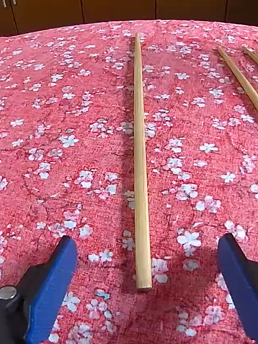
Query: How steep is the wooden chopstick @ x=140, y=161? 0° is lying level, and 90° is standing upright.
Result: 0 deg
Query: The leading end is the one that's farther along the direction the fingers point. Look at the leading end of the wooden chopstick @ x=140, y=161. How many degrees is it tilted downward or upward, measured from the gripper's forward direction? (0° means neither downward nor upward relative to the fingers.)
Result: 37 deg up
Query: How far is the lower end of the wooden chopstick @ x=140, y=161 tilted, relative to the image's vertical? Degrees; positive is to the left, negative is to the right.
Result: -1
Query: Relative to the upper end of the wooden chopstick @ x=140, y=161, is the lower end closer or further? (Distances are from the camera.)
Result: Closer
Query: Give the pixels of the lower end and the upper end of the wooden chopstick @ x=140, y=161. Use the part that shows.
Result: x=144, y=290 and x=137, y=33
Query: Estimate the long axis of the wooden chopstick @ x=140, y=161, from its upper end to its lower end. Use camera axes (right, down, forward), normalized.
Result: [-0.01, 0.79, -0.61]
